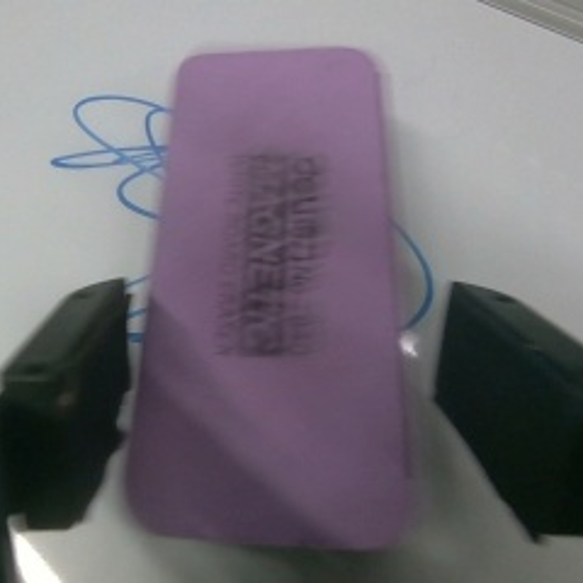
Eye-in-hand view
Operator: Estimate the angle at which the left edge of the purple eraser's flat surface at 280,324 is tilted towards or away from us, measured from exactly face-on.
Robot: away by 1 deg
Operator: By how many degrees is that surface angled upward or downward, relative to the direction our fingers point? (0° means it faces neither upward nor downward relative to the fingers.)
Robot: up by 37 deg
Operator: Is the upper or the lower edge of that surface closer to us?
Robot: lower
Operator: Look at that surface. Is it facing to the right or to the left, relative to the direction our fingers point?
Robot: left
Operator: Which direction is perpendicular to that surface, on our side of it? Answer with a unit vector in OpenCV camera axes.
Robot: x=0.00, y=-0.32, z=-0.95
